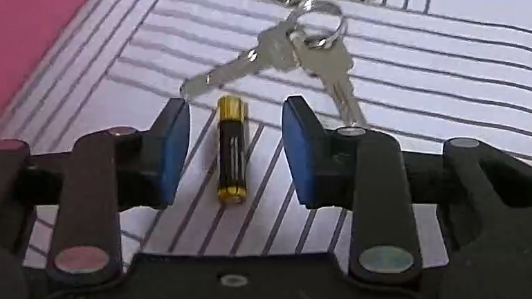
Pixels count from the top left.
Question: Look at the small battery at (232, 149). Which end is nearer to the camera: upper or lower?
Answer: the lower end

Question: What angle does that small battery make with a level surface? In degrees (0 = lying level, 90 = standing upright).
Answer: 6°

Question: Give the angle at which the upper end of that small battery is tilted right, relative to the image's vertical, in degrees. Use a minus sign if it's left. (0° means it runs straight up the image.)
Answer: 0

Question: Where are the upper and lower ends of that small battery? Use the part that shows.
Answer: (233, 95) and (232, 203)

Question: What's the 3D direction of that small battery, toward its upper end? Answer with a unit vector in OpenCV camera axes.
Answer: (-0.03, -0.91, 0.41)

